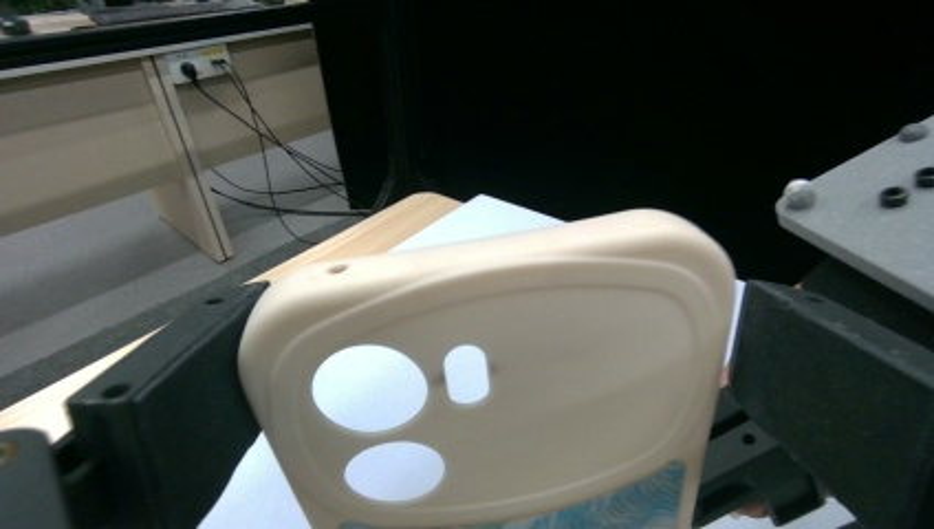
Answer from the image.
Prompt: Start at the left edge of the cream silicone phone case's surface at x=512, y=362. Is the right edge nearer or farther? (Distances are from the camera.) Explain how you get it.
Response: Normal (right, down, forward): (0.10, 0.38, -0.92)
Result: Farther

